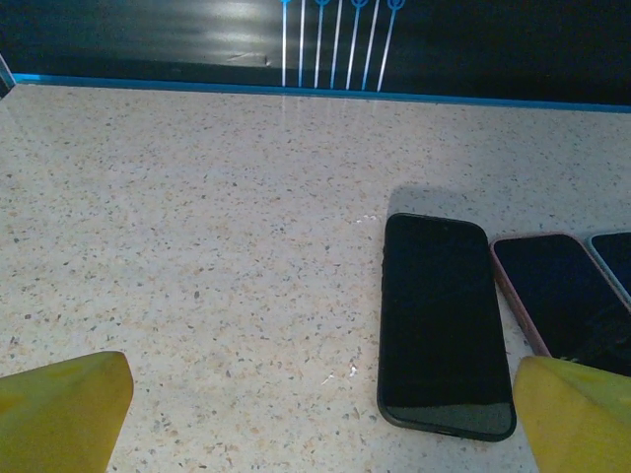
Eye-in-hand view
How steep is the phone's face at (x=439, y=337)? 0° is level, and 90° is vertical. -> 1 degree
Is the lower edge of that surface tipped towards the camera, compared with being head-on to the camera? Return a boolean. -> true
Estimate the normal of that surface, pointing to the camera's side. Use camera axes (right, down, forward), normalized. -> [0.06, -0.64, -0.77]
